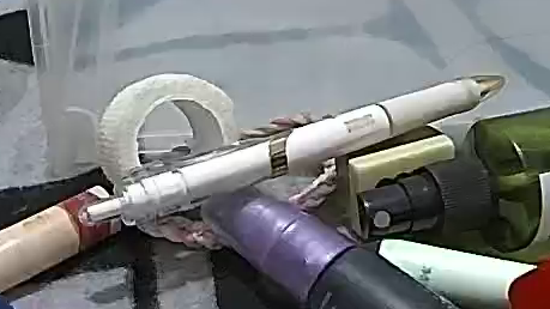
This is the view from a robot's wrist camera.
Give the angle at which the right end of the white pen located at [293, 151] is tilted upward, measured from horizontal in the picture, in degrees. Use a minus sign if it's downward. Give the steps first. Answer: Ends: right [504, 78]; left [81, 219]
Result: 18
